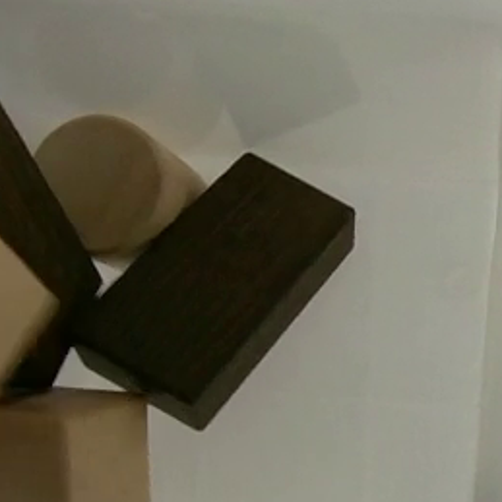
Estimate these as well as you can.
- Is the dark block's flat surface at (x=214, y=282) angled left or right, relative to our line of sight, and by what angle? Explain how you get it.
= Normal (right, down, forward): (-0.06, -0.60, -0.80)
Result: left by 7 deg
